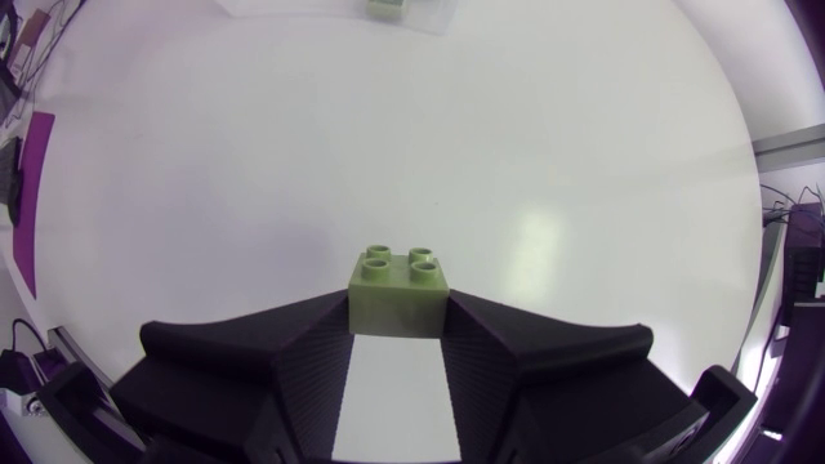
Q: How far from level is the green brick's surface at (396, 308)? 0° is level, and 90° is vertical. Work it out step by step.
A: Normal (right, down, forward): [0.03, 0.19, -0.98]
Up: [0.08, 0.00, -1.00]
Result: 11°
